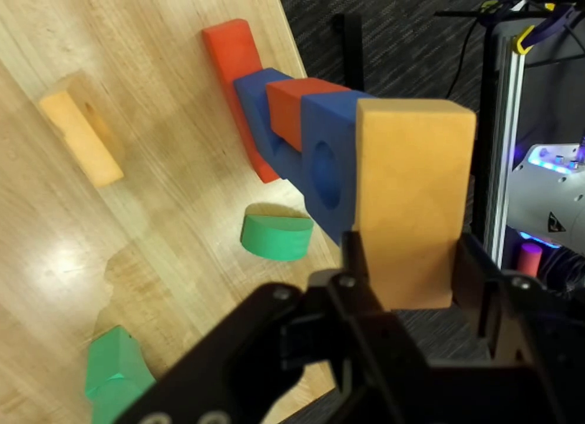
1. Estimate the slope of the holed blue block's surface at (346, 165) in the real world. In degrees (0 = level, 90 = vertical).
88 degrees
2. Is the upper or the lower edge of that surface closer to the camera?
Upper
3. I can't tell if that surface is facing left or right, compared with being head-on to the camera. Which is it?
Left
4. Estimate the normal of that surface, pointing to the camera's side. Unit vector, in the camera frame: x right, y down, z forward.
[-0.94, 0.21, -0.28]
